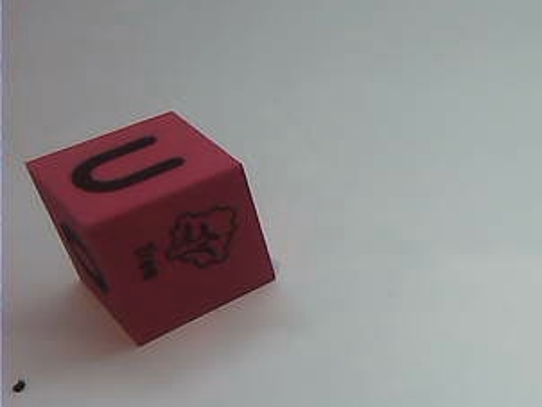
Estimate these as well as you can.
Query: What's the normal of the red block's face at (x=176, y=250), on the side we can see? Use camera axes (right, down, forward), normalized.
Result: [0.47, 0.39, -0.79]
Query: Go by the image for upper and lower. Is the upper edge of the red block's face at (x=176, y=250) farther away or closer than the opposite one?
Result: Closer
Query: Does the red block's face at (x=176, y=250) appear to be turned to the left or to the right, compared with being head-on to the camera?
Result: Right
